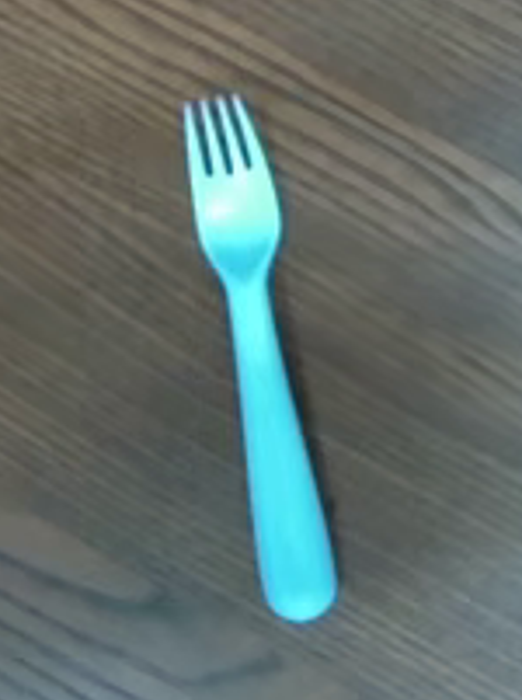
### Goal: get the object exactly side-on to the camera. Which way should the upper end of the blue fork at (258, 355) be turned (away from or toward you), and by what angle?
turn it 2° away from me

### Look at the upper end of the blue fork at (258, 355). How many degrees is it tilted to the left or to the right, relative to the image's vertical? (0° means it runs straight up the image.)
10° to the left

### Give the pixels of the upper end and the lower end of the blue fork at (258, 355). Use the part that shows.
(213, 99) and (305, 622)

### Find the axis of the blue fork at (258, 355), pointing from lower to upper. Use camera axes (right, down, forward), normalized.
x=-0.19, y=-0.98, z=-0.03

